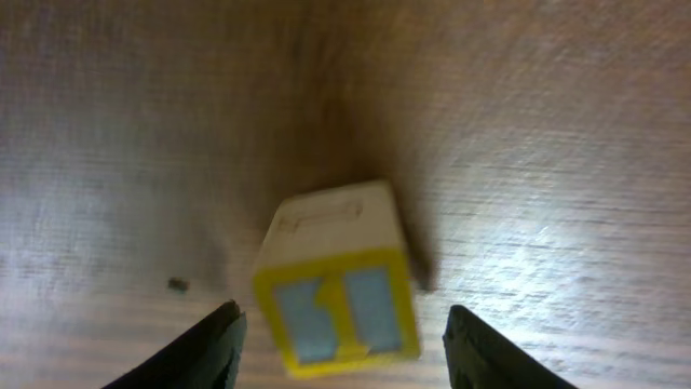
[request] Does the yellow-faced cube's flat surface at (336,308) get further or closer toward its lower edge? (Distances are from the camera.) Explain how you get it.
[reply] Normal (right, down, forward): x=-0.01, y=0.35, z=-0.94
Result: Further.
